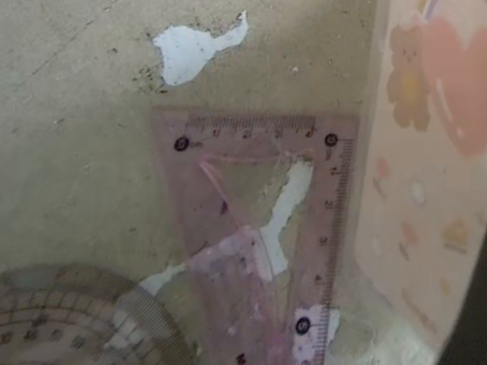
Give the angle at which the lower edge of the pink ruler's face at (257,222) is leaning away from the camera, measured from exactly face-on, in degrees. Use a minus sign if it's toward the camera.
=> -2
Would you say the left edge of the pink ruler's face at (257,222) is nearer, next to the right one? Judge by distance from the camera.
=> no
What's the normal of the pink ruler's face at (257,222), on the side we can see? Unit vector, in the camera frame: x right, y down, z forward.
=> x=-0.21, y=-0.10, z=-0.97
